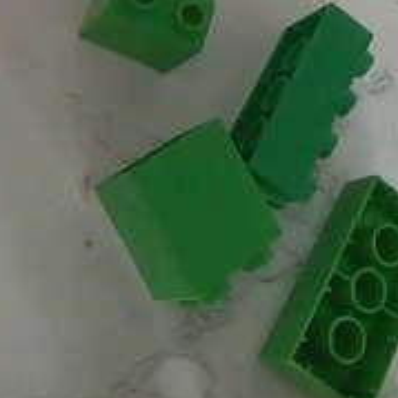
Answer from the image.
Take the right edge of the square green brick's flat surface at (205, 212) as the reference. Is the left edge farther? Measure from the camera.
No.

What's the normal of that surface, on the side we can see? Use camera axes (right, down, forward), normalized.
x=0.38, y=-0.11, z=-0.92

